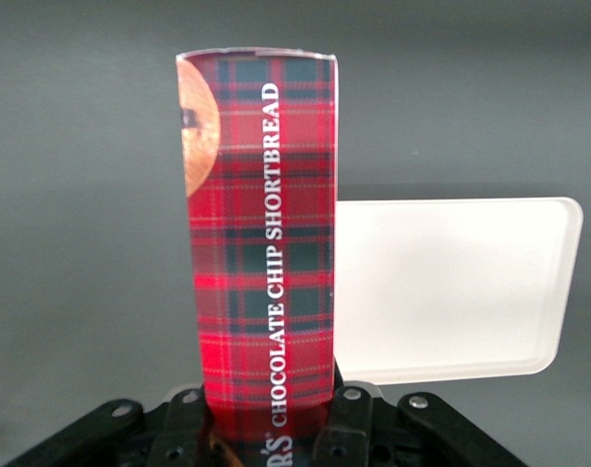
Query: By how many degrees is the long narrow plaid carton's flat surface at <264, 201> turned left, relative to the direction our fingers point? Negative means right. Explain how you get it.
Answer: Normal (right, down, forward): [0.05, 0.22, -0.98]
Fingers: [0.01, -0.15, 0.99]
Result: -3
